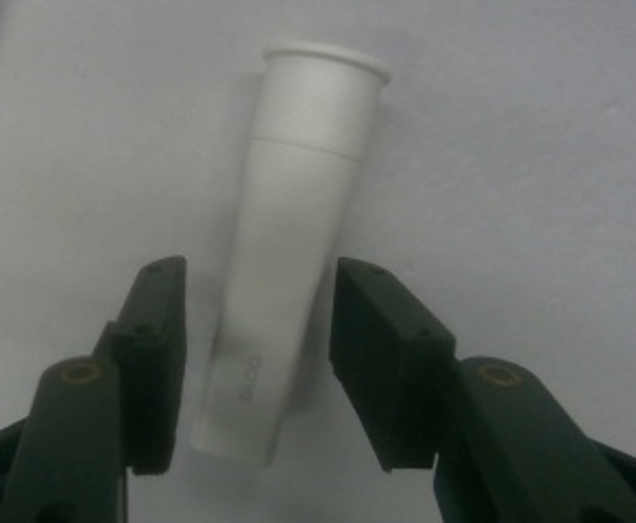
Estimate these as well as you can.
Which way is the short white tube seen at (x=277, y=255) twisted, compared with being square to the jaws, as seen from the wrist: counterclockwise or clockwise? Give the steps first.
Ends: upper (x=325, y=44); lower (x=230, y=458)
Axis, lower to upper (right, down, forward): x=0.23, y=-0.96, z=-0.16
Fingers: x=-0.20, y=-0.31, z=0.93
Result: Clockwise.

